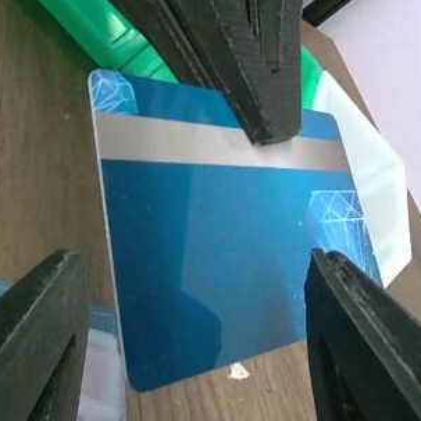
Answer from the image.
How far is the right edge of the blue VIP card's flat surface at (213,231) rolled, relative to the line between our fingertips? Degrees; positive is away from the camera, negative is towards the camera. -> 44
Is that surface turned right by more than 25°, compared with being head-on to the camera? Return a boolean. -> true
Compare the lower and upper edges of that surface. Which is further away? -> upper
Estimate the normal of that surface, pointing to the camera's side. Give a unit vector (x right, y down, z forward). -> (0.71, -0.21, -0.68)
